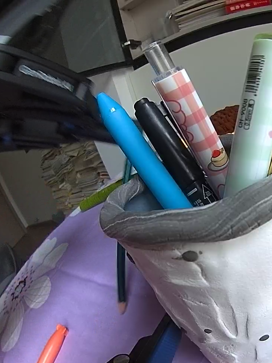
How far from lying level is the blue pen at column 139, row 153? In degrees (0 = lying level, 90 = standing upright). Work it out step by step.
Ends: upper column 99, row 93; lower column 183, row 214
Axis, lower to upper (right, down, forward): [-0.60, -0.79, 0.11]
Up: [-0.43, -0.87, -0.25]
Result: 67 degrees
